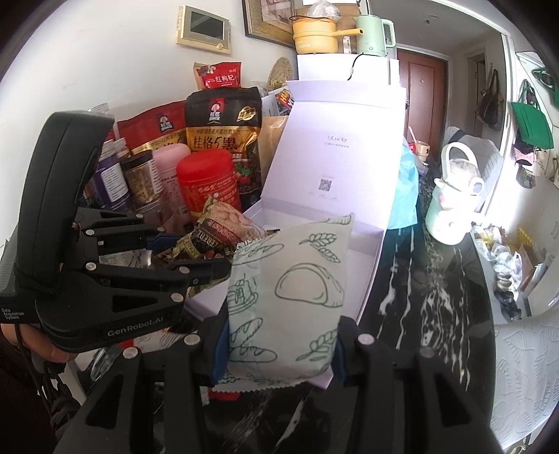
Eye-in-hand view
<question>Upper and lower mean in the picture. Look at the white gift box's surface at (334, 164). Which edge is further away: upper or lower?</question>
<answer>the upper edge</answer>
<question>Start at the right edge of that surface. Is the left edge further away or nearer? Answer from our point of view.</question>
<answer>further away</answer>
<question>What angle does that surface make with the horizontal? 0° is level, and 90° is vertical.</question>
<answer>48 deg</answer>
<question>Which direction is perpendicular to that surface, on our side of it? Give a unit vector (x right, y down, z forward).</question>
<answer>(-0.42, -0.15, -0.90)</answer>
